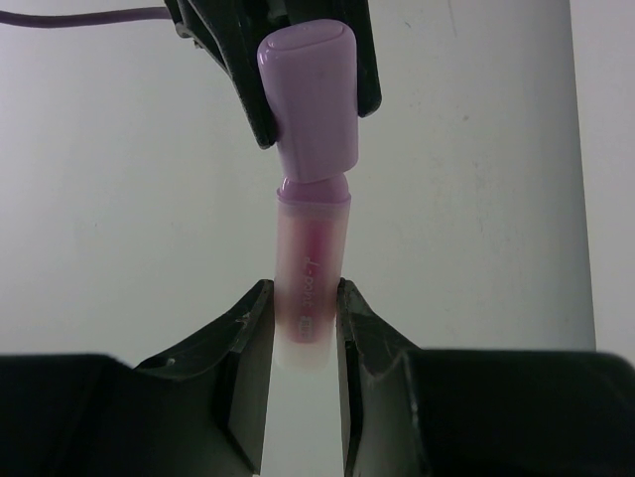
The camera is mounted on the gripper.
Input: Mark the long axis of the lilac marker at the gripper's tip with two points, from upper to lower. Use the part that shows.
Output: [321, 19] and [302, 368]
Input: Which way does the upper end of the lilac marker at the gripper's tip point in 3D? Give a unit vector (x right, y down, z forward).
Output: (0.06, -0.85, -0.52)
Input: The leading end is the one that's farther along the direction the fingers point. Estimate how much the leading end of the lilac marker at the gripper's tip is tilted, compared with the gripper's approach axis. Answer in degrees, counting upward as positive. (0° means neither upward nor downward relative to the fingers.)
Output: 71
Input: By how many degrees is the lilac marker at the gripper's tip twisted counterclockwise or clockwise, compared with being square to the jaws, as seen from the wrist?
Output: CW by 4°
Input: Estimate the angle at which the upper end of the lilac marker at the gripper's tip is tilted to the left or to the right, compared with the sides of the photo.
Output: Right by 3°
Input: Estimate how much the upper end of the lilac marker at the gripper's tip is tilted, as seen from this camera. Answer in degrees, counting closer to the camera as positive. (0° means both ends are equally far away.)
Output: 31
